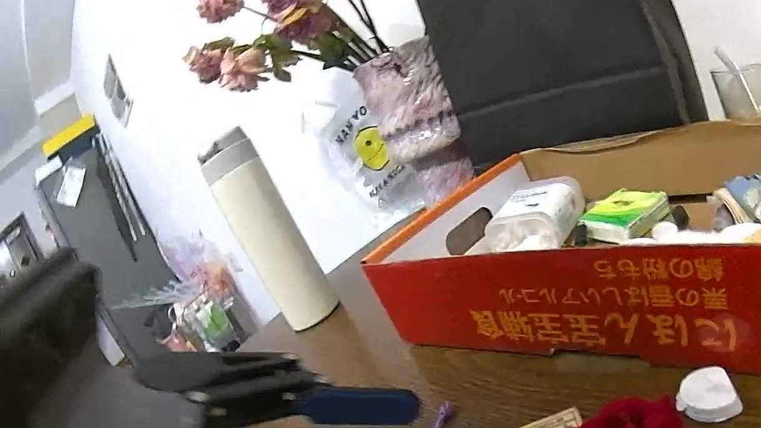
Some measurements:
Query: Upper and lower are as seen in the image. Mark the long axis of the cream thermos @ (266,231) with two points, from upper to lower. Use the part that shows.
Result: (217,139) and (320,320)
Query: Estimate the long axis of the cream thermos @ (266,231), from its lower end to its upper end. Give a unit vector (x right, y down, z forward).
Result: [-0.46, -0.87, -0.18]
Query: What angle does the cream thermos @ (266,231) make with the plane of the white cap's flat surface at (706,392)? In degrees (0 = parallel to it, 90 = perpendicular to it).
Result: 85 deg.
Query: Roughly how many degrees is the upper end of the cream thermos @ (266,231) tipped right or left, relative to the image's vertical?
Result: 30 deg left.
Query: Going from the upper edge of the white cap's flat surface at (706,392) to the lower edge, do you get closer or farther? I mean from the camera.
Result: Closer.
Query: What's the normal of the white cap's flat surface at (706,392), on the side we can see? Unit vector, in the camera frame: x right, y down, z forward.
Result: [-0.46, -0.85, -0.27]
